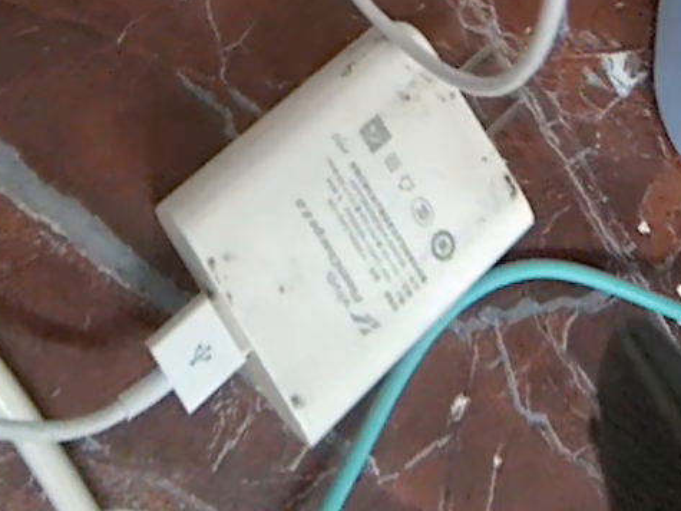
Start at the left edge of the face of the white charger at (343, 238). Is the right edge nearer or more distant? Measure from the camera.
more distant
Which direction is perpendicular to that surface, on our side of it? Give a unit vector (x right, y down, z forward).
(0.36, 0.13, -0.92)
